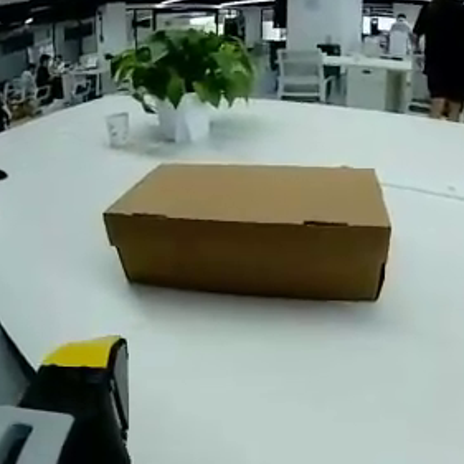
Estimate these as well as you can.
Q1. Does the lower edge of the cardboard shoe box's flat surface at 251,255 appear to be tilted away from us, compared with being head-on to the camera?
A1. Yes.

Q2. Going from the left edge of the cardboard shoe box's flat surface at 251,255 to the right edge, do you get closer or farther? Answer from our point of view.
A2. Closer.

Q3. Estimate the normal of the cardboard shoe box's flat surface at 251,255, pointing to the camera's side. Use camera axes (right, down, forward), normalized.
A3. (-0.25, 0.56, -0.79)

